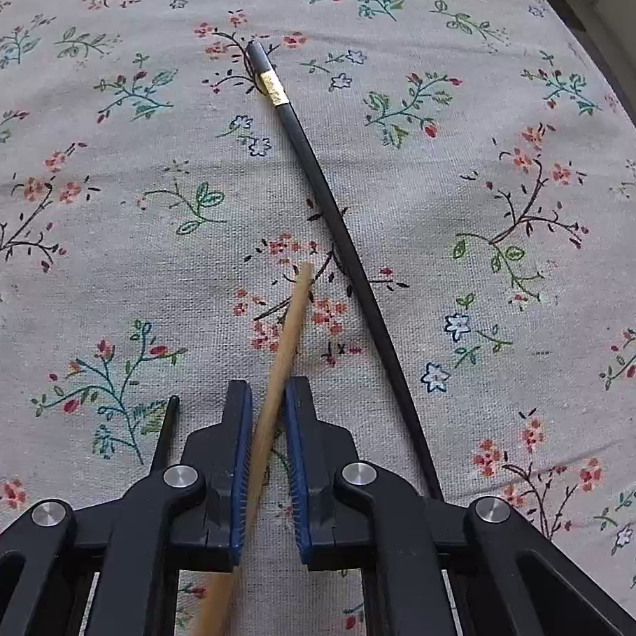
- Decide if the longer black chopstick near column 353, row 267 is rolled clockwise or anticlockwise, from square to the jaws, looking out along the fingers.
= anticlockwise
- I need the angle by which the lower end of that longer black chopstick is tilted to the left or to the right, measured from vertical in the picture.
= to the right by 22°
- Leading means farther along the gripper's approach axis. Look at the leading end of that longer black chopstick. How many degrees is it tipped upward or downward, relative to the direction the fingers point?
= upward by 55°
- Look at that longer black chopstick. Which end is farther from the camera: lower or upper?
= the upper end
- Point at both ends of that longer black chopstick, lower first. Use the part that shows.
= column 438, row 501 and column 250, row 40
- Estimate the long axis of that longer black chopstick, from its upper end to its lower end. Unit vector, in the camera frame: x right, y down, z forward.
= [0.33, 0.92, -0.22]
